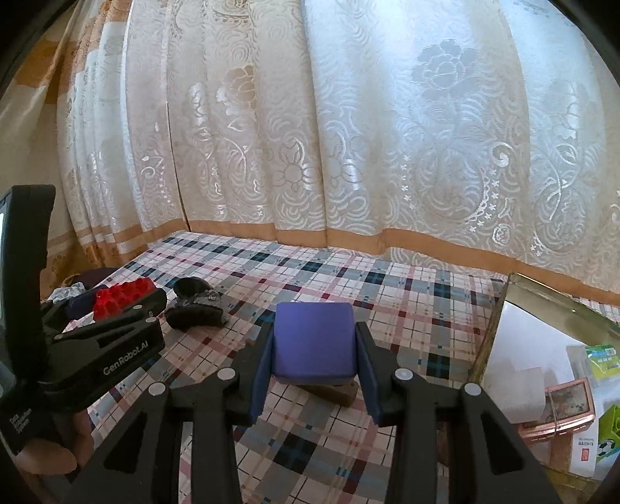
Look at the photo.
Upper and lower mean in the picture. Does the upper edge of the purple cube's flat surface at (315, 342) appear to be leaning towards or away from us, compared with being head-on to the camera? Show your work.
Normal (right, down, forward): (-0.02, -0.66, -0.75)
Result: Away.

